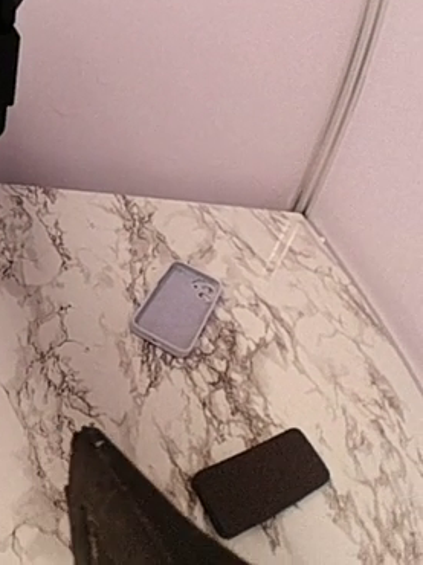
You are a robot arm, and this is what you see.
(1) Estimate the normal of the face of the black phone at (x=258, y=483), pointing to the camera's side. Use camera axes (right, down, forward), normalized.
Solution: (0.34, -0.76, -0.56)
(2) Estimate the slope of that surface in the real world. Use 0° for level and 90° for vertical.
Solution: 2 deg
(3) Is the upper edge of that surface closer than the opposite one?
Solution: nope
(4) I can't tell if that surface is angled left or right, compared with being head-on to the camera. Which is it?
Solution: right
